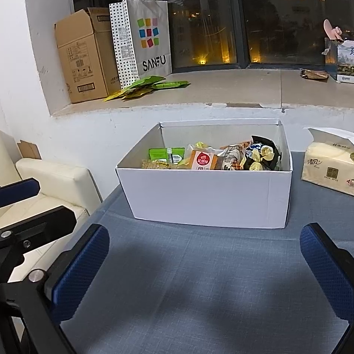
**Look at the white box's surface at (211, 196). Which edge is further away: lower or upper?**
The lower edge

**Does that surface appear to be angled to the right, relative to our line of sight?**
Nope

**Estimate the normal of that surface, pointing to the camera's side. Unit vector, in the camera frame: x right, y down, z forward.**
(-0.30, 0.58, -0.76)

